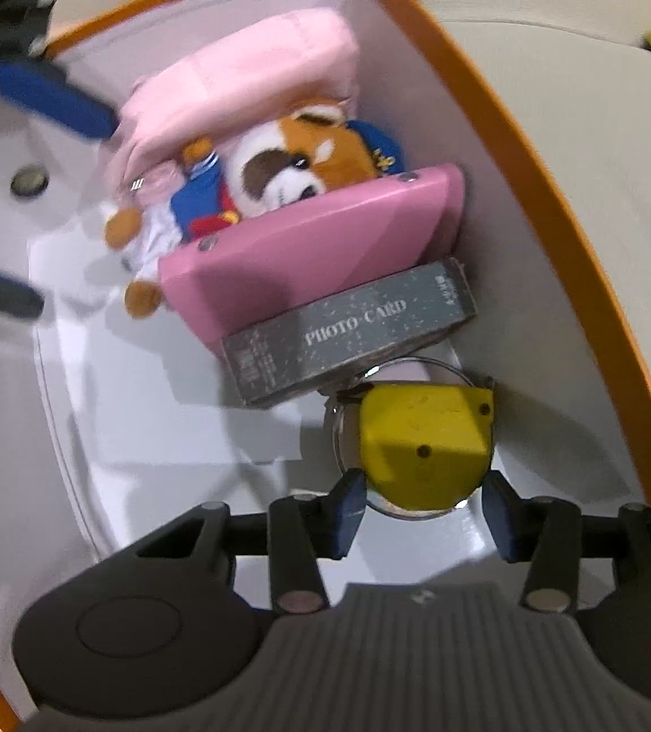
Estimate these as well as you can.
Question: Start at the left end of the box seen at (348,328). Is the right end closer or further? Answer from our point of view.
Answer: further

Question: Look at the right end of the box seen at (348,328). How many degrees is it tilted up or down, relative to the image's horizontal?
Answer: up by 21 deg

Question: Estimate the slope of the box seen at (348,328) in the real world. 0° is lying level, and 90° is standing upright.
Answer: 0 deg

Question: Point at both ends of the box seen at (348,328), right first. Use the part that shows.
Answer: (468,285) and (231,375)

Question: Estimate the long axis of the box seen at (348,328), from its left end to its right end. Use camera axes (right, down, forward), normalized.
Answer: [0.93, -0.37, 0.08]

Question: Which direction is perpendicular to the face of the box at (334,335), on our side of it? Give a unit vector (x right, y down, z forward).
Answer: [0.01, -0.19, -0.98]

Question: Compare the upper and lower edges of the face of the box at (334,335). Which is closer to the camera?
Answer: lower

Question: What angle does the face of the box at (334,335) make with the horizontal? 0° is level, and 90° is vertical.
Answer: 1 deg

